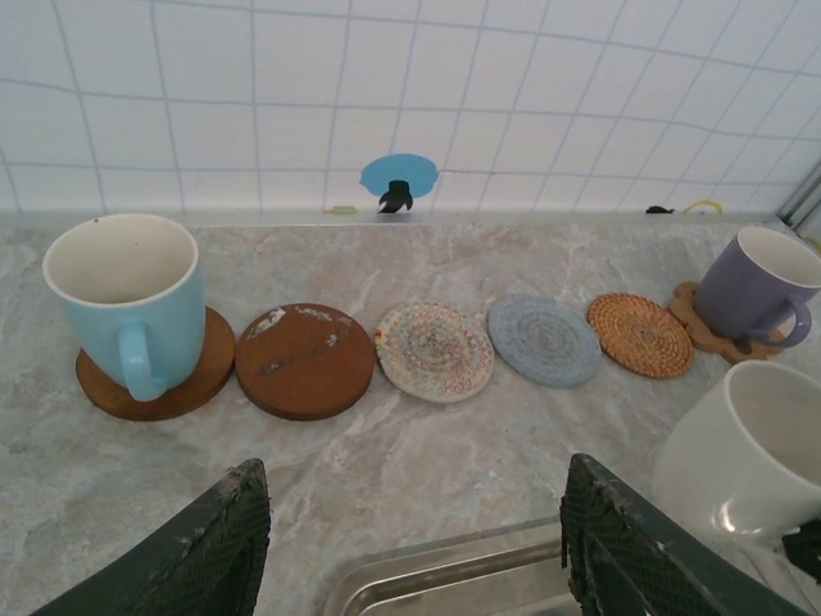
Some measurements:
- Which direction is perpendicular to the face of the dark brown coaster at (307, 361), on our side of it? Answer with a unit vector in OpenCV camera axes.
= (0.18, -0.68, -0.71)
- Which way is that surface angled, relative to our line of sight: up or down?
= Up
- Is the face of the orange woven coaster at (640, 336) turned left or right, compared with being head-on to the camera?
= Right
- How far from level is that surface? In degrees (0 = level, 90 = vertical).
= 0°
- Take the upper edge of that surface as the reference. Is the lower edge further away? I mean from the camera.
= No
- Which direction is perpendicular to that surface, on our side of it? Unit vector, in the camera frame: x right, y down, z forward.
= (0.17, -0.68, -0.72)
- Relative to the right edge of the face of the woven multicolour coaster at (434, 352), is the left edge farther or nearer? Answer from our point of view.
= Nearer
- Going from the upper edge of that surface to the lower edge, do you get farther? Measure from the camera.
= No
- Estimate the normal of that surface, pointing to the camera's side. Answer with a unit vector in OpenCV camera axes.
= (0.19, -0.68, -0.71)
